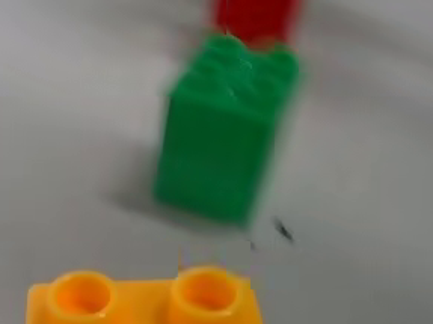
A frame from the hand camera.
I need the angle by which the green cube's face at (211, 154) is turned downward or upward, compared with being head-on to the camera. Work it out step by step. Normal (right, down, forward): x=-0.22, y=0.50, z=-0.83
Result: 31 degrees down
